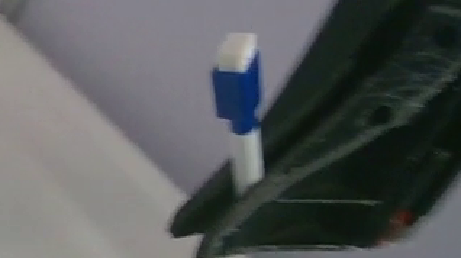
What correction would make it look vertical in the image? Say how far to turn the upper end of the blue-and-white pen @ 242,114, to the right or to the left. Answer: Turn it right by 7°
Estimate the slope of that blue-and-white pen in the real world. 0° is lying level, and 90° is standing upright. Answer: 39°
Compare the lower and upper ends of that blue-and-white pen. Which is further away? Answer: Lower
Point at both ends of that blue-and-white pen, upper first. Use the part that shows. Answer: 233,33 and 251,193
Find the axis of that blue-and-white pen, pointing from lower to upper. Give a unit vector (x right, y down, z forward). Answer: [-0.10, -0.65, -0.76]
